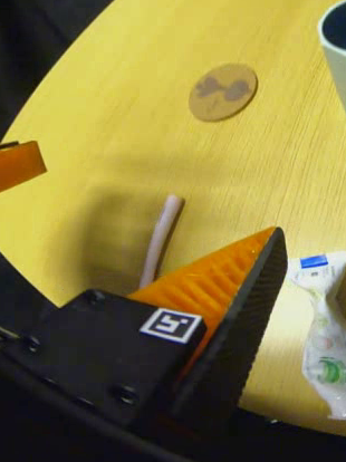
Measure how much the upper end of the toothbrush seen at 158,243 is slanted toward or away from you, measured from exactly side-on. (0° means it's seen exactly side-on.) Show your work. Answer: Ends: upper 176,195; lower 144,290
Axis, lower to upper (right, down, forward): x=0.35, y=-0.94, z=0.04
Result: 0°.
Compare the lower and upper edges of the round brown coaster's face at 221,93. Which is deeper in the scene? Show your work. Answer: Normal (right, down, forward): x=-0.59, y=-0.27, z=-0.76
Result: Upper.
